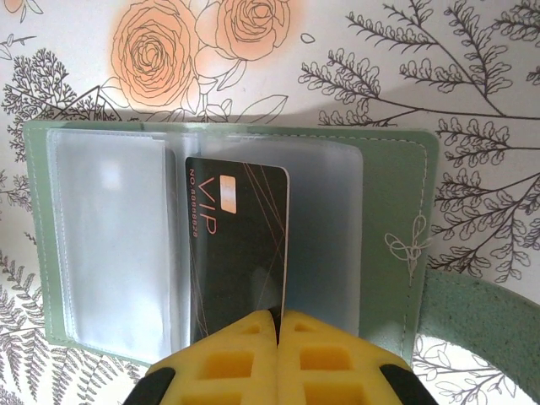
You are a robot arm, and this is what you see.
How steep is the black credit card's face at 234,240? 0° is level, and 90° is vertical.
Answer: 14°
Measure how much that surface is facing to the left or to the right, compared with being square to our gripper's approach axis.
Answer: to the left by 36°
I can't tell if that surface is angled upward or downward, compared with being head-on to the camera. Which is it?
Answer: downward
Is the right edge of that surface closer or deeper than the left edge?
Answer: closer
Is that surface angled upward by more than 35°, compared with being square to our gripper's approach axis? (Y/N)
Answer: N
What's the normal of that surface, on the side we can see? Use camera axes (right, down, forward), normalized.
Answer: x=-0.57, y=0.12, z=-0.81
